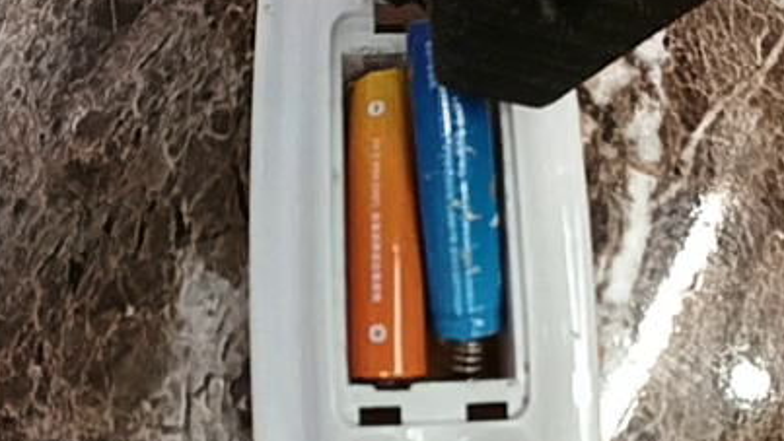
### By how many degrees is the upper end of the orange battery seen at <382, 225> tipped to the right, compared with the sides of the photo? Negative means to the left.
-2

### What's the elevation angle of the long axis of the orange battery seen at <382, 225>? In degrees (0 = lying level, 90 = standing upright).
0 degrees

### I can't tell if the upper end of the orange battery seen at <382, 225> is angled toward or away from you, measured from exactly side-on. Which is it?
away

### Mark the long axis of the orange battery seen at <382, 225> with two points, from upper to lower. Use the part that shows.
<378, 71> and <388, 380>

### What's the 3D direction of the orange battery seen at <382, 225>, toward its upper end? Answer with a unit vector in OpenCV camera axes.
(-0.03, -0.97, 0.22)

